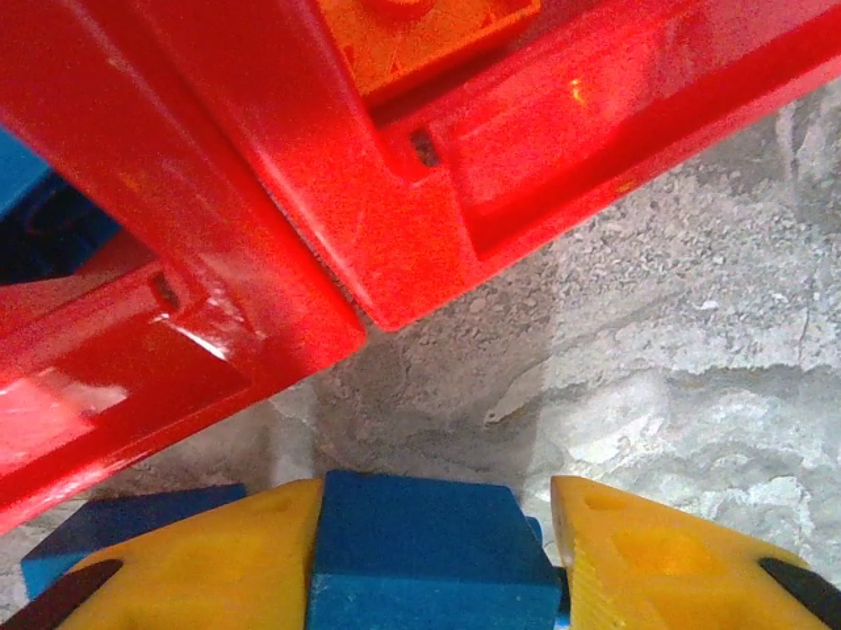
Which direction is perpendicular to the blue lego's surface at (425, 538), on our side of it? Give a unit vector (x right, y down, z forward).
[0.11, -0.98, -0.15]
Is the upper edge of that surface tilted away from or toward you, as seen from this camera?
Away.
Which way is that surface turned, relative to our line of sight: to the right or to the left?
Right.
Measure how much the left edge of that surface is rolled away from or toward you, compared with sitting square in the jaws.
Toward by 7°.
